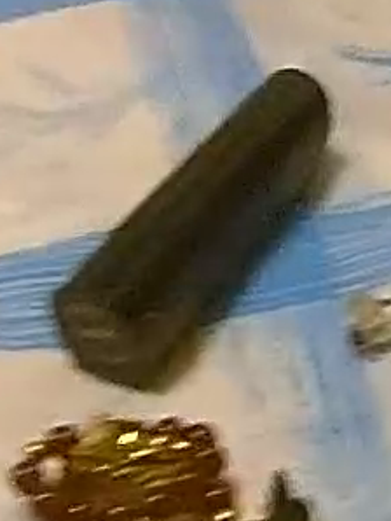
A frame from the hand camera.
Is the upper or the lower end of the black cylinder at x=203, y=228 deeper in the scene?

Upper

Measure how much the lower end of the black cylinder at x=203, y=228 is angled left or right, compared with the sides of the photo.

Left by 39°

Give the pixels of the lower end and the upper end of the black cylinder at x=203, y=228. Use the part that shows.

x=87, y=372 and x=321, y=84

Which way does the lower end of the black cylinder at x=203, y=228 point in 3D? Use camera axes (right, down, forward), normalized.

x=-0.52, y=0.65, z=-0.56

